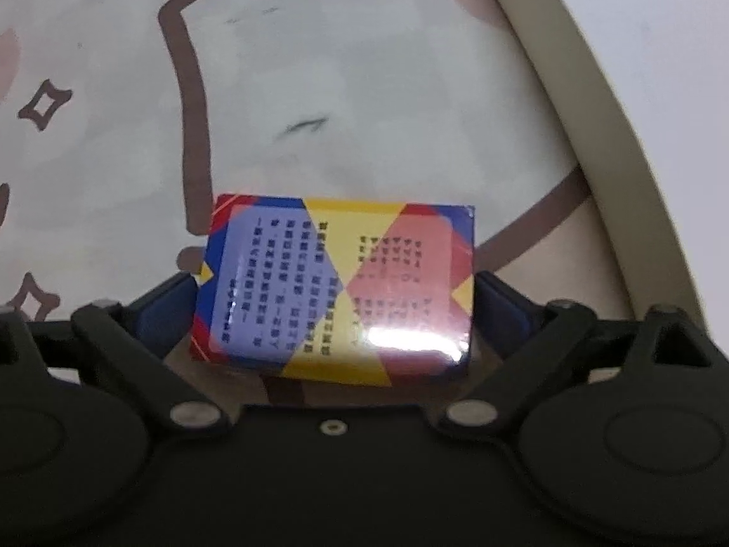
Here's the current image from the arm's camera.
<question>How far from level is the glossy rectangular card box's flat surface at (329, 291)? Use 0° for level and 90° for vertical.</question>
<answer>6°.</answer>
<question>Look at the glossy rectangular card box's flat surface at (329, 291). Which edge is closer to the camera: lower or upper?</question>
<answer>The lower edge.</answer>
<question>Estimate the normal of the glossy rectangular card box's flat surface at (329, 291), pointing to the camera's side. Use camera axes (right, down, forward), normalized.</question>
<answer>[-0.04, -0.26, -0.96]</answer>
